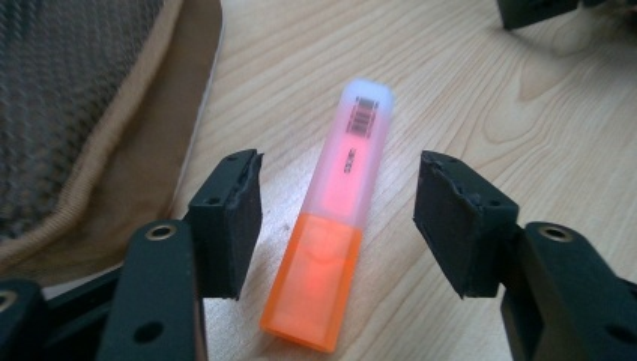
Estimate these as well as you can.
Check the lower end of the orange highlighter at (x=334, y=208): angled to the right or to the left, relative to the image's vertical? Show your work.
Ends: lower (x=295, y=342); upper (x=371, y=81)
Result: Left.
